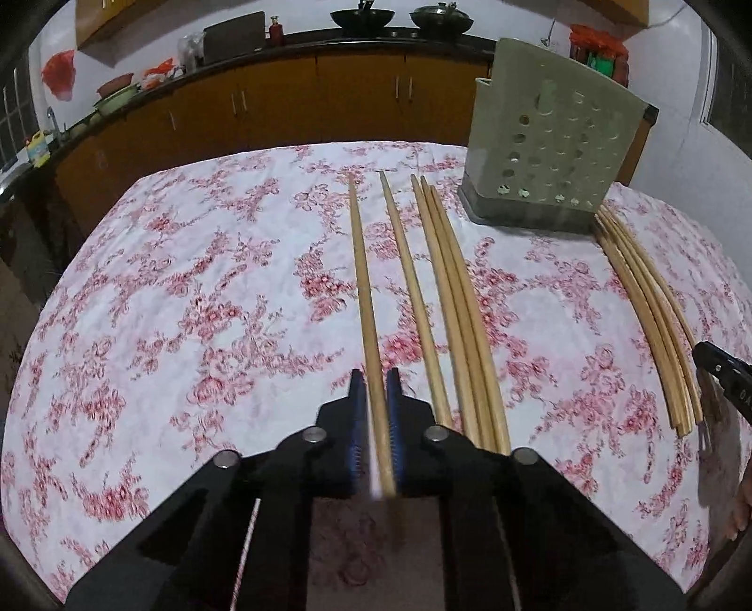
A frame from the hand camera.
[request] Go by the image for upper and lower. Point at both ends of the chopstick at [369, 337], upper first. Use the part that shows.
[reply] [351, 176] and [390, 497]
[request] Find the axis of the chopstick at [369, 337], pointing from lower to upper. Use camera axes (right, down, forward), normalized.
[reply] x=-0.11, y=-0.78, z=0.61
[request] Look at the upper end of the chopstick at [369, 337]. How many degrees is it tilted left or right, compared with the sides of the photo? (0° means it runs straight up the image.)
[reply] 7 degrees left
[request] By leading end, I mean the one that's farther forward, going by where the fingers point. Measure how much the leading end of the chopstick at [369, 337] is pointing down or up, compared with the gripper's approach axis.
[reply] 36 degrees up
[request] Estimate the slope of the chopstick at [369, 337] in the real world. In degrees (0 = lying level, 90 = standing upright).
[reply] 1 degree
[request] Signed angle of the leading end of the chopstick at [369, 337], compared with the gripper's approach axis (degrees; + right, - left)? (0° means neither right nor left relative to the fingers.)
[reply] -8
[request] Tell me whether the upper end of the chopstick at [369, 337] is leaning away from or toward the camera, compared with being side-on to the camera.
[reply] away from the camera
